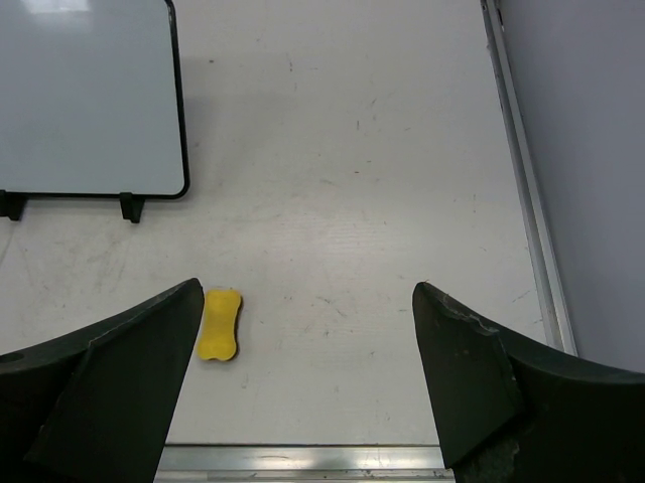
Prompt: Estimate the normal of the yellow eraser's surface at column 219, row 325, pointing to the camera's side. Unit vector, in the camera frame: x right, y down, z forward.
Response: x=-0.05, y=-0.37, z=-0.93

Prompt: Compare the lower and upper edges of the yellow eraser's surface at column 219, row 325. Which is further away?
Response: the upper edge

